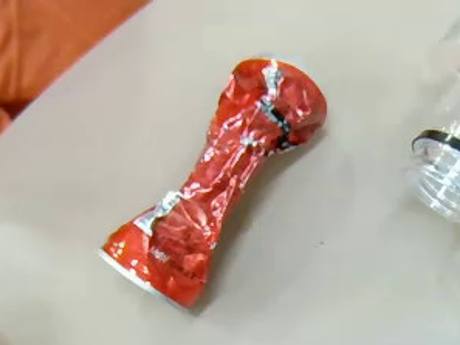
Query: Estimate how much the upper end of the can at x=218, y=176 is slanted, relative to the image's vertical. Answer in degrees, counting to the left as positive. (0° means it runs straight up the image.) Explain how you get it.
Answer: Ends: upper x=298, y=68; lower x=145, y=289
Result: -35
